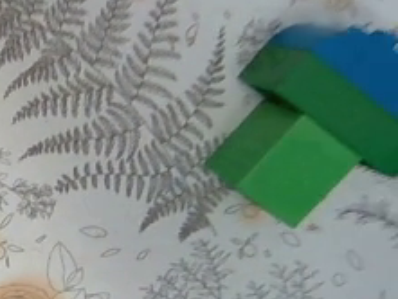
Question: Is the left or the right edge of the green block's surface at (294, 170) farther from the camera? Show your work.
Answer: Normal (right, down, forward): [0.38, 0.24, -0.89]
Result: right

